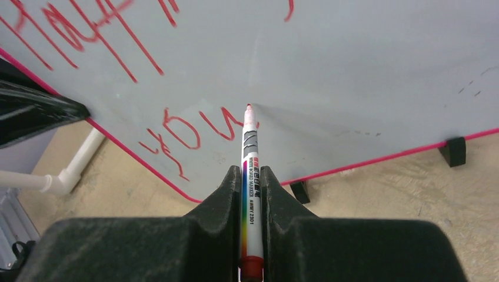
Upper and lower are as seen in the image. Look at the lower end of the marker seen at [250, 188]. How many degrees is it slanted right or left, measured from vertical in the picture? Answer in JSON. {"direction": "right", "degrees": 1}
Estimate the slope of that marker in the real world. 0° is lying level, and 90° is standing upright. 33 degrees.
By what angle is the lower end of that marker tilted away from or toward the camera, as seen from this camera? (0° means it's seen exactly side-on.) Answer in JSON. {"direction": "toward", "degrees": 56}
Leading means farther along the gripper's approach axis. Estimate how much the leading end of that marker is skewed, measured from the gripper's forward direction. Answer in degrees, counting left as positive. 1
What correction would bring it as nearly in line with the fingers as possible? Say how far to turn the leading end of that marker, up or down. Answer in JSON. {"turn": "up", "degrees": 15}
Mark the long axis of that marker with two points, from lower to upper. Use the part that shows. [252, 281] and [249, 104]
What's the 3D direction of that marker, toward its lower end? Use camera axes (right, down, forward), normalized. [0.01, 0.52, -0.86]
